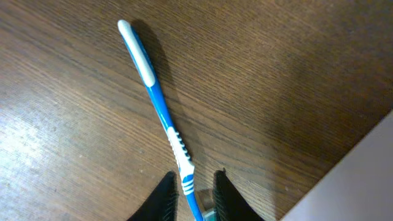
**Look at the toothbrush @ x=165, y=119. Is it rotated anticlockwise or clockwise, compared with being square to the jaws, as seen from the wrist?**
Anticlockwise.

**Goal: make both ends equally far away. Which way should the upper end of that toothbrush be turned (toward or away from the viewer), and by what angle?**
Turn it away from the viewer by 6°.

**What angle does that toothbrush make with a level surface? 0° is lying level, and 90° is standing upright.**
1°.

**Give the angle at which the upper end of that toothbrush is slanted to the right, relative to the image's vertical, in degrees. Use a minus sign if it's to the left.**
-21

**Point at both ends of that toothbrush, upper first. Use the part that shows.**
x=126, y=18 and x=204, y=219

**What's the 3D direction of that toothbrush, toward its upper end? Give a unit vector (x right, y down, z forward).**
(-0.35, -0.93, -0.09)

